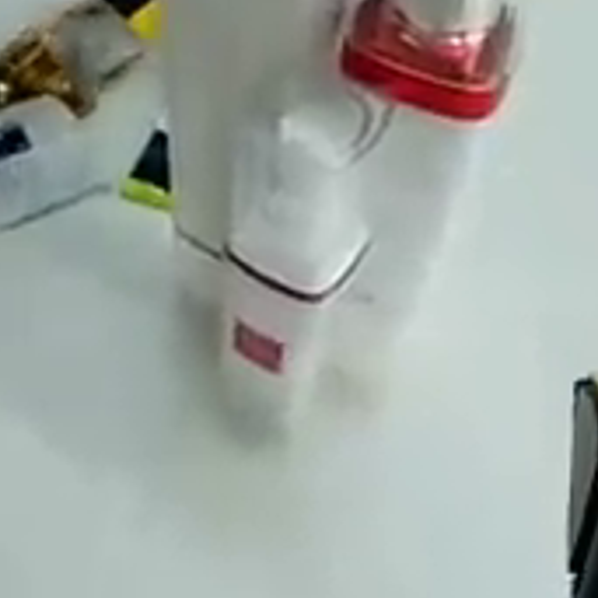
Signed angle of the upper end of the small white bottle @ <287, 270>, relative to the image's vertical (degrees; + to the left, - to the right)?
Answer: -9
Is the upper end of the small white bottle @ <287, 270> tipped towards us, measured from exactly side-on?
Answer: yes
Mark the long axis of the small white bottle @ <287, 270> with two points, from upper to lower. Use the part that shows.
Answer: <310, 109> and <258, 429>
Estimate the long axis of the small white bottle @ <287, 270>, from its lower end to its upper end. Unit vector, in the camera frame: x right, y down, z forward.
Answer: (0.12, -0.65, -0.75)
